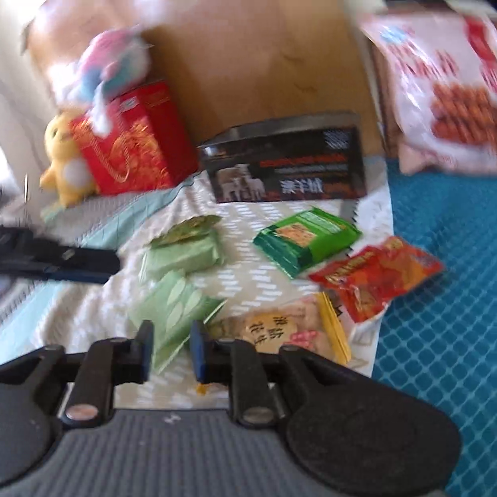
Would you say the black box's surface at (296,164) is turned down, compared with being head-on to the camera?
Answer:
Yep
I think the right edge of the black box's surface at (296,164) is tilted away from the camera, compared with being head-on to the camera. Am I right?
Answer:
Nope
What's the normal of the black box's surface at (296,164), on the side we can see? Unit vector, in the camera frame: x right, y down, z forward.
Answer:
x=-0.36, y=0.52, z=-0.77
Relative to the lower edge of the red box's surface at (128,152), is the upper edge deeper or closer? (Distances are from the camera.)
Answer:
Closer
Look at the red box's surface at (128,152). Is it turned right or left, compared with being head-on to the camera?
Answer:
Left
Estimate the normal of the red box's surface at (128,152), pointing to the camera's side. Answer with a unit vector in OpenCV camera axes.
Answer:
x=-0.33, y=0.56, z=-0.76
